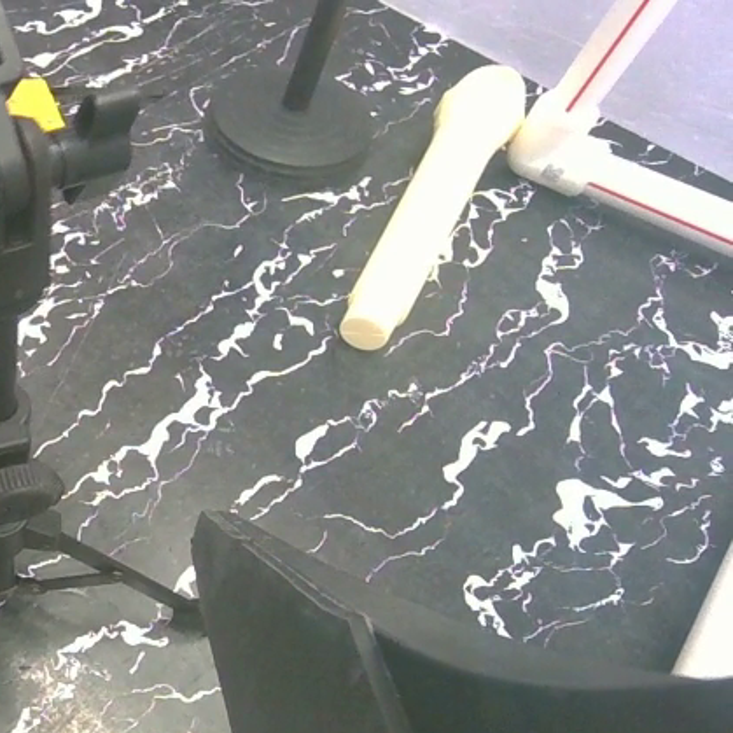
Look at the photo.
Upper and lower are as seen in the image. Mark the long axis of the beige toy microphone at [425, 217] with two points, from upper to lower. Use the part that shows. [503, 66] and [357, 348]
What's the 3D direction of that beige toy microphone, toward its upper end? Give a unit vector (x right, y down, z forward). (0.32, -0.72, 0.62)
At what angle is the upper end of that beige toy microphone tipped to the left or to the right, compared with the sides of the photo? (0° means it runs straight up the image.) 27° right
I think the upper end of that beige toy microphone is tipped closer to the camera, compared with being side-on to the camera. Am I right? no
